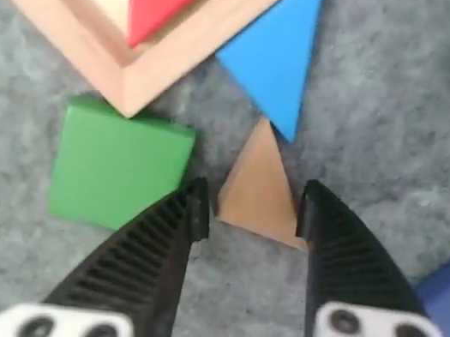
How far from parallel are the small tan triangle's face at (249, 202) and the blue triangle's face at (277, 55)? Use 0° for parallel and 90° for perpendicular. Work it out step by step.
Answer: Normal (right, down, forward): (0.06, 0.39, -0.92)
Other normal: (0.01, 0.48, -0.88)
Result: 7 degrees
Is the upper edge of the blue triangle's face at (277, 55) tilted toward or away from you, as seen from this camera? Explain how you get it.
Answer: Normal (right, down, forward): (0.01, 0.48, -0.88)
Result: toward me
